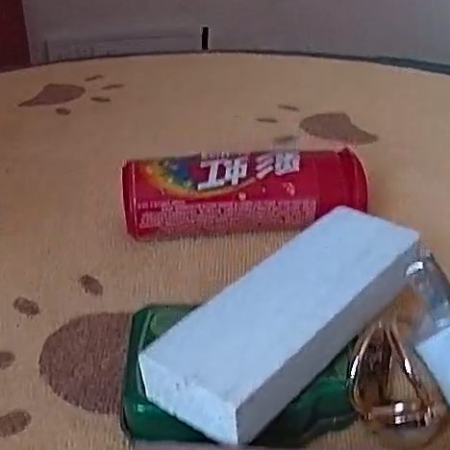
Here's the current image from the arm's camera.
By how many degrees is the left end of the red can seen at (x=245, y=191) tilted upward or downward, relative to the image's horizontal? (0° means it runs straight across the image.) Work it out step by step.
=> Ends: left (x=123, y=211); right (x=367, y=178)
Result: 8 deg down
